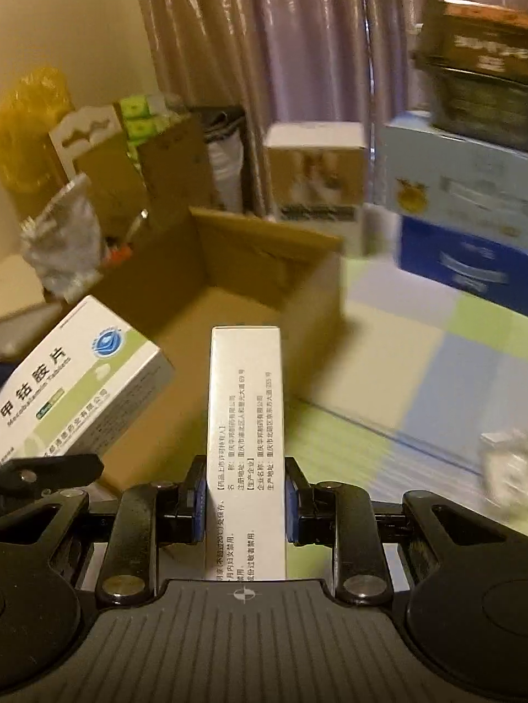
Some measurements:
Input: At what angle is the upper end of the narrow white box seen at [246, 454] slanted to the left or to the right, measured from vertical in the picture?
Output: 0 deg
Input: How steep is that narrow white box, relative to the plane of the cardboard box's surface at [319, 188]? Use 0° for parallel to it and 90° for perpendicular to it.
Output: 69 deg
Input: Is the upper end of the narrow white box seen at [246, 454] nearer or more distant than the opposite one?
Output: more distant
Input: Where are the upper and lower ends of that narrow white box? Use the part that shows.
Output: [246, 326] and [246, 581]
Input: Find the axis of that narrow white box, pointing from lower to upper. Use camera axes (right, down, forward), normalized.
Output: [-0.02, -0.90, 0.43]
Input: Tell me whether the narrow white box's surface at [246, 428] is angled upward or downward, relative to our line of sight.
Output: upward
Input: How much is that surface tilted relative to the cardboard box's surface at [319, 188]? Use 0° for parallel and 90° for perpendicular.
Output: 73 deg
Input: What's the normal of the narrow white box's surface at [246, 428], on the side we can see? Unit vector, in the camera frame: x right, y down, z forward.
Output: [0.02, -0.44, -0.90]
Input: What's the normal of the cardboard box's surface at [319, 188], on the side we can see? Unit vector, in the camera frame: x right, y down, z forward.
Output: [-0.18, 0.72, -0.67]
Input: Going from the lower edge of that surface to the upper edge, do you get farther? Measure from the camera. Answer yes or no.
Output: no
